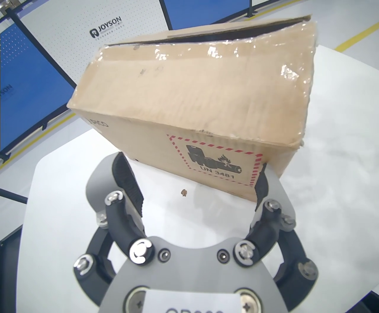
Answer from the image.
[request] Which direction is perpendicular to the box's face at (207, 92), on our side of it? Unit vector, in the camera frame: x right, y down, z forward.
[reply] x=-0.34, y=-0.34, z=-0.88
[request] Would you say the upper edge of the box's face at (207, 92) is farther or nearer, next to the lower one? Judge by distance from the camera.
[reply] farther
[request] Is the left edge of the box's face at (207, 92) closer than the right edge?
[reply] no
